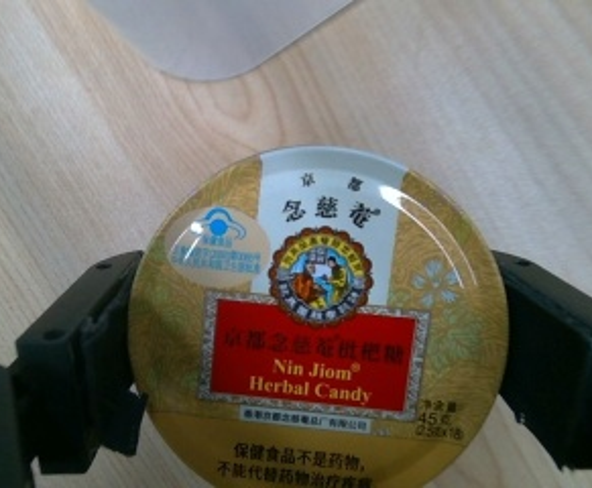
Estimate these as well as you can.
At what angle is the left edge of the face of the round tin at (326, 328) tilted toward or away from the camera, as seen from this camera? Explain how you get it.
Normal (right, down, forward): [0.00, 0.08, -1.00]
Result: 4 degrees toward the camera
